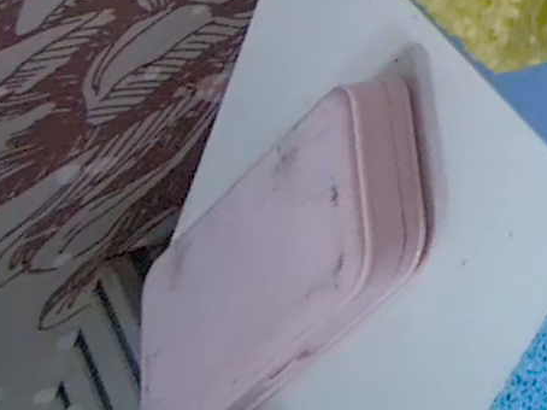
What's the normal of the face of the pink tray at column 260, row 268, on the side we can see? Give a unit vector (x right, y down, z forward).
(-0.92, 0.10, -0.38)

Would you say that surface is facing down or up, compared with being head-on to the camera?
Down

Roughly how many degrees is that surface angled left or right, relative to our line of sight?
68° left

